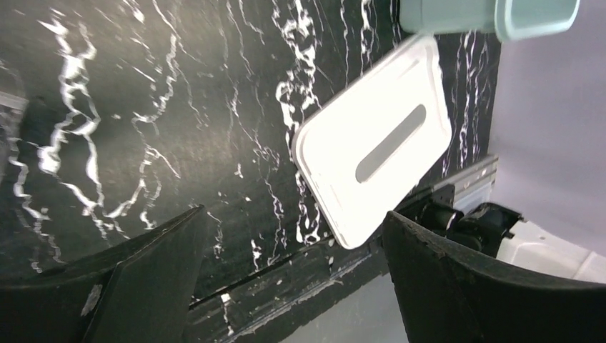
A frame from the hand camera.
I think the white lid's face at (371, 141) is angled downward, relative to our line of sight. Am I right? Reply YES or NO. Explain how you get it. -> Normal (right, down, forward): (0.59, 0.23, -0.77)
Result: YES
